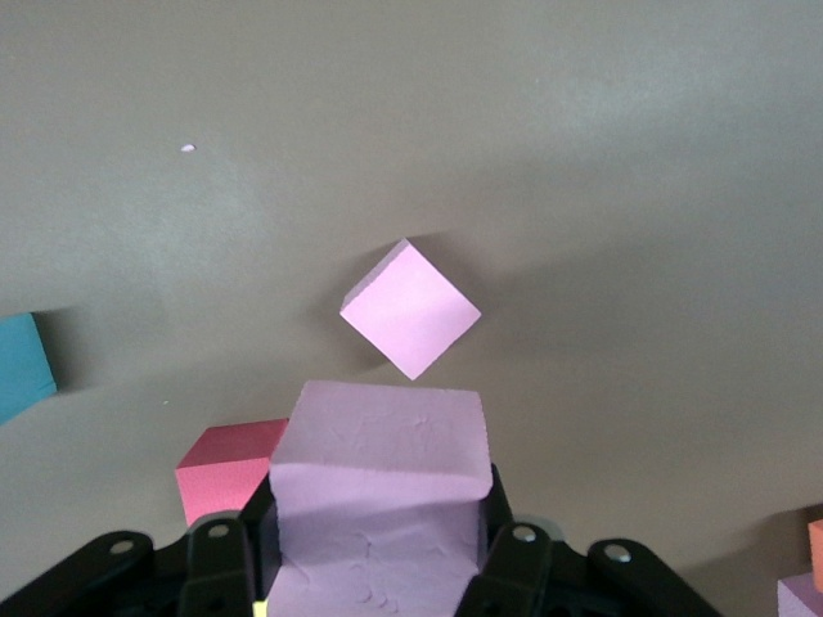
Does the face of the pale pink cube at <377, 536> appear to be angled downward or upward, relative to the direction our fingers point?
down
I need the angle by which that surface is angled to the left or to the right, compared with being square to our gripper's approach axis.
2° left
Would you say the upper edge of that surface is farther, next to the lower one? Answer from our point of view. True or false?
false
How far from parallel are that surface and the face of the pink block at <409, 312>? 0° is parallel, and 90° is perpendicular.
6°
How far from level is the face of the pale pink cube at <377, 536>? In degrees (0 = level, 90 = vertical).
6°
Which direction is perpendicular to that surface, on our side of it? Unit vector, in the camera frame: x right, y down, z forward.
[-0.04, 0.25, -0.97]
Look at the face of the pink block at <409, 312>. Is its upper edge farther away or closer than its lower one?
closer
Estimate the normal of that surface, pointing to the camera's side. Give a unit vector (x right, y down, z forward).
[0.06, 0.21, -0.98]
